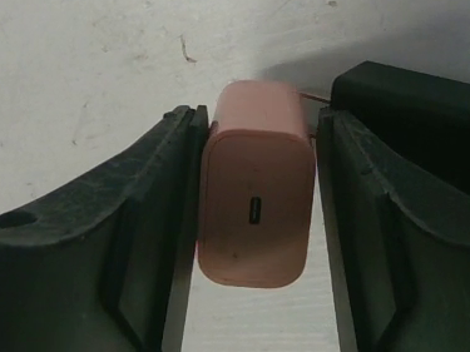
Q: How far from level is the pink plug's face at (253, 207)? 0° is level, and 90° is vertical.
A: 20 deg.
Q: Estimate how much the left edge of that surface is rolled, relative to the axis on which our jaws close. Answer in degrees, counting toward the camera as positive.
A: 2
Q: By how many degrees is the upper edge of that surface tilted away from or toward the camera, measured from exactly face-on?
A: Toward the camera by 30 deg.
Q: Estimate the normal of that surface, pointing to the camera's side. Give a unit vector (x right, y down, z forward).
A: x=-0.02, y=0.44, z=-0.90
